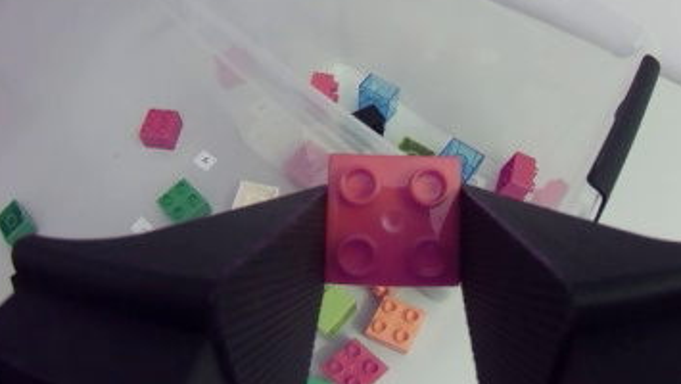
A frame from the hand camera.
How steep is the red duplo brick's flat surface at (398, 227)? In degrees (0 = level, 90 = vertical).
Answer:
35°
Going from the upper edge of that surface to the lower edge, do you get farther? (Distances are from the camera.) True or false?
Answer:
true
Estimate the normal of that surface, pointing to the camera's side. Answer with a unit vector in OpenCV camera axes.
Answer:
(-0.13, 0.10, -0.99)
